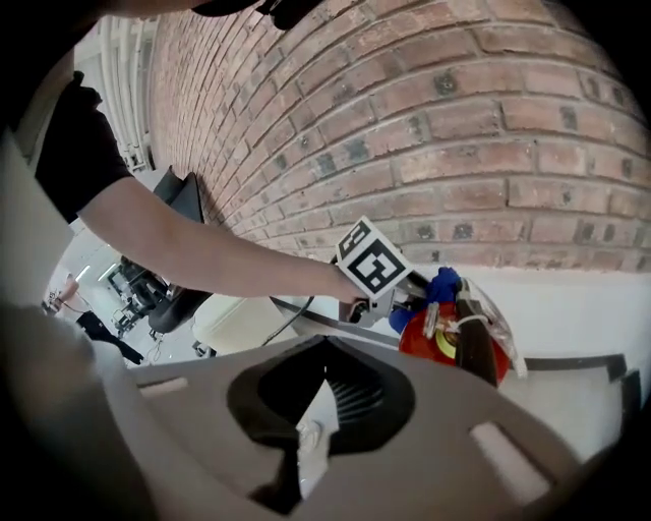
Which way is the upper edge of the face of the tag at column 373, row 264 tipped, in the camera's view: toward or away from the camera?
toward the camera

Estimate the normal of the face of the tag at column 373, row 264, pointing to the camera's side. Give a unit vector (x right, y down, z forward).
x=-0.24, y=0.30, z=-0.92

